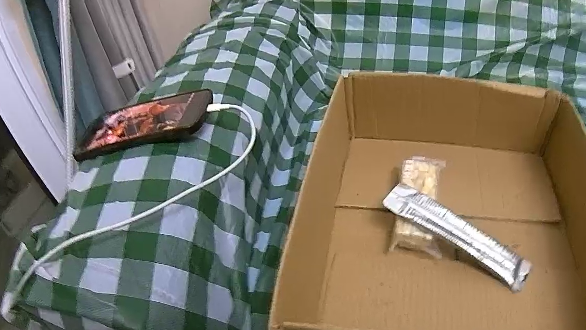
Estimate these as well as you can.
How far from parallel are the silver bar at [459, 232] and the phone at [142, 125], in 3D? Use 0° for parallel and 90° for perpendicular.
44 degrees
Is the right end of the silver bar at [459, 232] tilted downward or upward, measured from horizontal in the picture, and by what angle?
down by 33 degrees
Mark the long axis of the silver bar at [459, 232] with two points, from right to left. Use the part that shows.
[528, 278] and [389, 189]
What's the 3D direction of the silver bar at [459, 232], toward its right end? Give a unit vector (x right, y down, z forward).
[0.76, 0.45, -0.47]
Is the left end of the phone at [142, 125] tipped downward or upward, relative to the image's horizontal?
down
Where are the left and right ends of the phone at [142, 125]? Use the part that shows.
[72, 148] and [213, 106]
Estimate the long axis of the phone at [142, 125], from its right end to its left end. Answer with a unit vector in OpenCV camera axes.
[-0.99, 0.12, 0.05]
